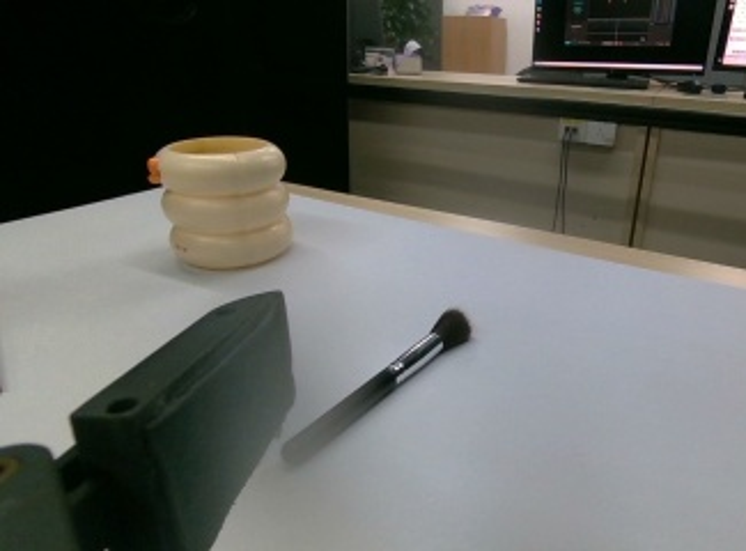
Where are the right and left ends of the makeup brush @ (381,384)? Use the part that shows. (467,318) and (284,458)
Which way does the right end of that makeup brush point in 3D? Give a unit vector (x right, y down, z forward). (0.68, -0.36, 0.64)
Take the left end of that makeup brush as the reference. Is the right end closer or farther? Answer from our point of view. farther
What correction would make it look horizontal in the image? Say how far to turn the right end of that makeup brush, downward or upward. turn it down by 38 degrees
